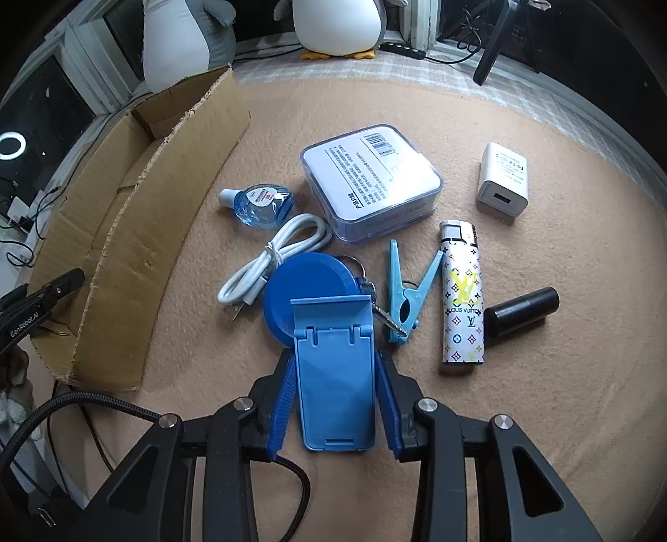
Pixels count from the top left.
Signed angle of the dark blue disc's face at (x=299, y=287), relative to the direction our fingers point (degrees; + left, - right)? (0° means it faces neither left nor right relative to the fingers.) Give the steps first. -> Normal (right, down, forward): x=-0.15, y=-0.31, z=-0.94
Fingers: x=0.00, y=-0.19, z=0.98
Result: 10
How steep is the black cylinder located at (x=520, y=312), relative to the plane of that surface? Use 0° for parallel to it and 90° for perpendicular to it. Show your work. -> Ends: left (x=481, y=327); right (x=558, y=295)
Axis, right to left (right, down, forward): x=-0.97, y=0.26, z=0.03
Other normal: x=-0.15, y=-0.31, z=-0.94
Result: 2 degrees.
